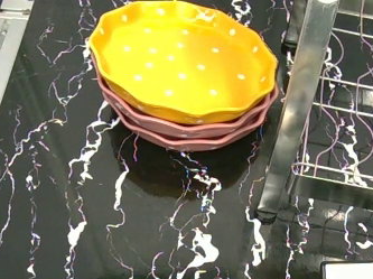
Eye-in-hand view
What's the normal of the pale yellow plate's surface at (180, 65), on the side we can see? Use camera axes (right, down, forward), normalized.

x=0.14, y=-0.73, z=-0.67

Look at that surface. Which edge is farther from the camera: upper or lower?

The upper edge

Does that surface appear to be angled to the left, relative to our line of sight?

No

